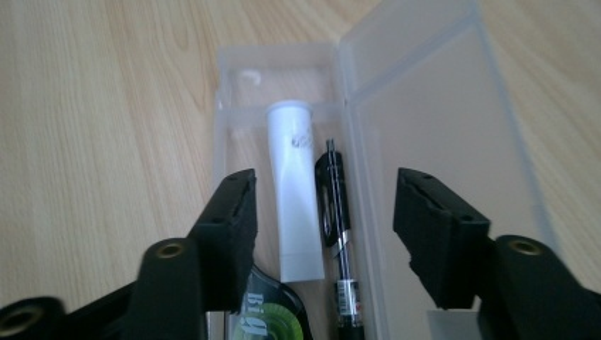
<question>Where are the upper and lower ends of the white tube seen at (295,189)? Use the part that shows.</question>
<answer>(287,102) and (303,280)</answer>
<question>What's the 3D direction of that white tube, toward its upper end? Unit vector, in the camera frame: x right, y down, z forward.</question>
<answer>(-0.09, -0.96, 0.28)</answer>
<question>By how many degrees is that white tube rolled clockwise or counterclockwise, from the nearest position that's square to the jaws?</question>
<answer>CCW by 7 degrees</answer>
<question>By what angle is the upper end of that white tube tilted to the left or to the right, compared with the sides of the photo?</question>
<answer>Left by 5 degrees</answer>
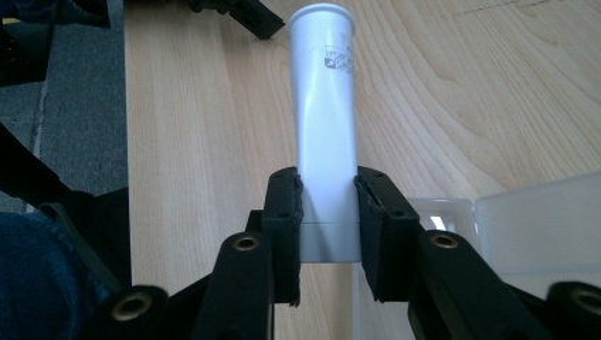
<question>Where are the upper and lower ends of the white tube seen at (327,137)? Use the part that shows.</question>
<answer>(320,4) and (334,261)</answer>
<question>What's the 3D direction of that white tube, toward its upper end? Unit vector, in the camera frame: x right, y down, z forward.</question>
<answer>(-0.05, -1.00, 0.05)</answer>
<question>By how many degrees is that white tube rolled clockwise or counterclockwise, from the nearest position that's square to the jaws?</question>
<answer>CCW by 3 degrees</answer>
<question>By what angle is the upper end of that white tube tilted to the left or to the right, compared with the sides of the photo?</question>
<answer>Left by 3 degrees</answer>
